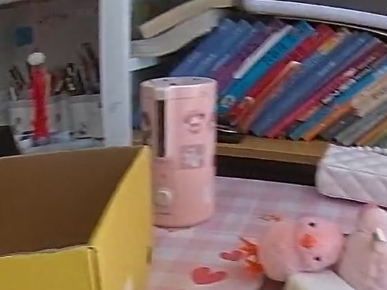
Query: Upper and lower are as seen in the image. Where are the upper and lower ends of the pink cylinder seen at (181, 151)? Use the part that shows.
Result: (179, 77) and (184, 227)
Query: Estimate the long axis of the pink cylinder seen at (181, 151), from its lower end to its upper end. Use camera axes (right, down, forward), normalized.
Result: [-0.04, -0.97, -0.23]
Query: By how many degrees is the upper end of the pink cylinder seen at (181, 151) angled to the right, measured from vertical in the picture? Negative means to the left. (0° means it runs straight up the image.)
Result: -2
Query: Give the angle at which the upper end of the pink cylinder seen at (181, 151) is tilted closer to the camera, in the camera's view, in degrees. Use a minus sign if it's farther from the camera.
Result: 14
